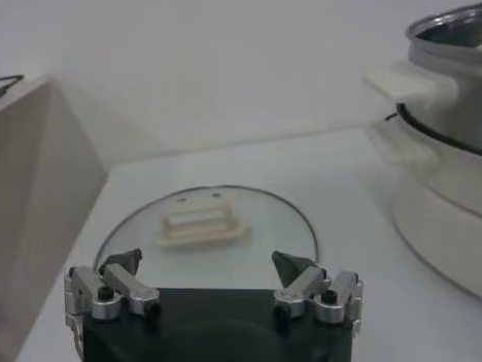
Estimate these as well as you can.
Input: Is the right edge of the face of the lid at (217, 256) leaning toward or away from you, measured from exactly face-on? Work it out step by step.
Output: Normal (right, down, forward): x=-0.11, y=-0.83, z=-0.55
Result: Toward
